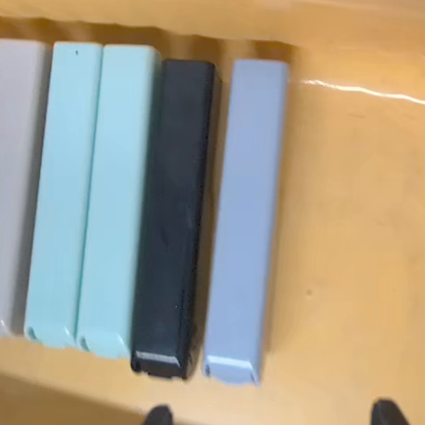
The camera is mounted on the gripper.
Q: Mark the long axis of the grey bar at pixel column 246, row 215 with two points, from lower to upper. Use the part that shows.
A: column 230, row 383 and column 260, row 59
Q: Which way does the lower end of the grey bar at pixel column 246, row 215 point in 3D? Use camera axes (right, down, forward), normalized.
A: [-0.10, 0.99, 0.04]
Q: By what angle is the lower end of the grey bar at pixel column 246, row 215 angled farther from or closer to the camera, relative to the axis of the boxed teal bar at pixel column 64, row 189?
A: Farther from the camera by 1 deg.
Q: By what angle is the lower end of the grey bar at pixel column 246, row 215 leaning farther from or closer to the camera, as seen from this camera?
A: Farther from the camera by 2 deg.
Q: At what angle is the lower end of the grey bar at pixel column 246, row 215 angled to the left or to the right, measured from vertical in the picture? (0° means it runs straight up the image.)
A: To the left by 5 deg.
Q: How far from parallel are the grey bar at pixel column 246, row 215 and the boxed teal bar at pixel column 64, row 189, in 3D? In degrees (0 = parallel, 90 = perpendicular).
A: 1 deg.
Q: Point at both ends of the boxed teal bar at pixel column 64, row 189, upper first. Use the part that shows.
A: column 81, row 41 and column 46, row 347
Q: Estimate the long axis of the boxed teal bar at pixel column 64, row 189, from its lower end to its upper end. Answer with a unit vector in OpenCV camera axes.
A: [0.08, -1.00, -0.03]
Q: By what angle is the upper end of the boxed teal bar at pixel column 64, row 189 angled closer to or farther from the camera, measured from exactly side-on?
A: 0 deg.
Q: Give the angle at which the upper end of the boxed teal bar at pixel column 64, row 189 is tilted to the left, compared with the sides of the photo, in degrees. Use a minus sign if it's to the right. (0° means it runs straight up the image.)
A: -6
